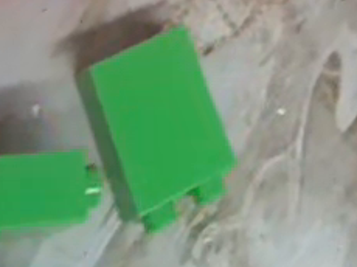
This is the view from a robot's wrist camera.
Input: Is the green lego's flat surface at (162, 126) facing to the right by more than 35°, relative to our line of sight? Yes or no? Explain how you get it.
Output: Normal (right, down, forward): [0.31, -0.14, -0.94]
Result: No
